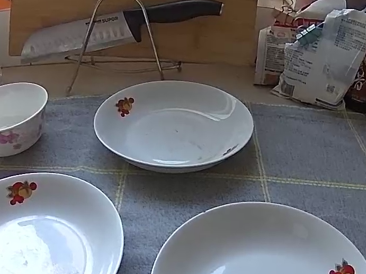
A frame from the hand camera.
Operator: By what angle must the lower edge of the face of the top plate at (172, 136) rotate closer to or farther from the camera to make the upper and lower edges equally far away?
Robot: Turn it farther from the camera by 53°.
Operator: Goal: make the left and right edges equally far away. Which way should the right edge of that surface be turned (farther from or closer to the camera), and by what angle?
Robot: Turn it closer to the camera by 1°.
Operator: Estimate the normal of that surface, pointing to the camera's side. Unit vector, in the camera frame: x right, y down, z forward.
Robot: x=0.03, y=-0.80, z=-0.60
